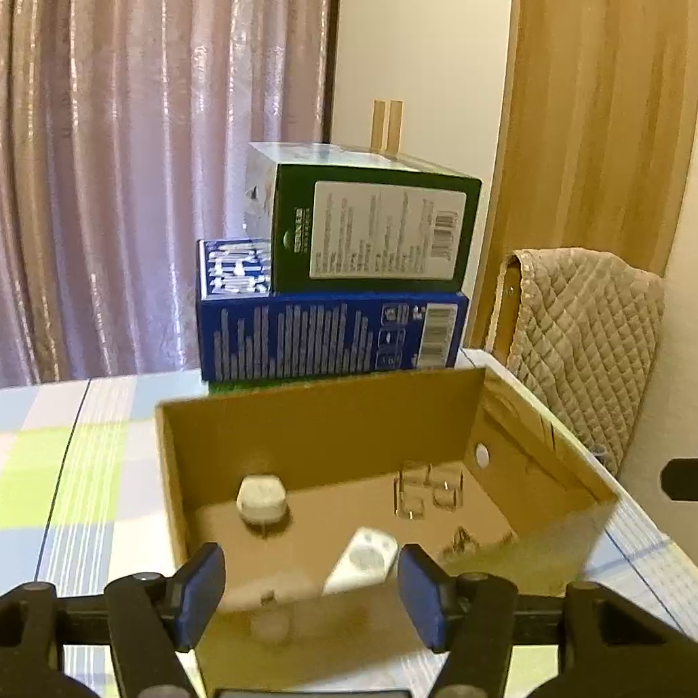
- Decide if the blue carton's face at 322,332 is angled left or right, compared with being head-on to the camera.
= right
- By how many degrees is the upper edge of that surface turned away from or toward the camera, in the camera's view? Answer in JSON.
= {"direction": "toward", "degrees": 26}
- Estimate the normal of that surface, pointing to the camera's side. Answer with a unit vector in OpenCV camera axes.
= x=0.27, y=0.45, z=-0.85
